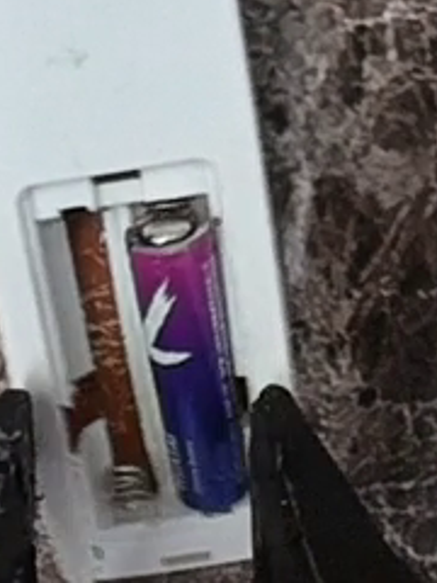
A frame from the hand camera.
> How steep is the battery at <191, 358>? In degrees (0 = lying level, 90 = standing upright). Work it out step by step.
Ends: lower <217, 512>; upper <165, 203>
Axis, upper to lower (right, down, forward): [0.15, 0.93, 0.33]
Up: [0.13, 0.32, -0.94]
Result: 0°
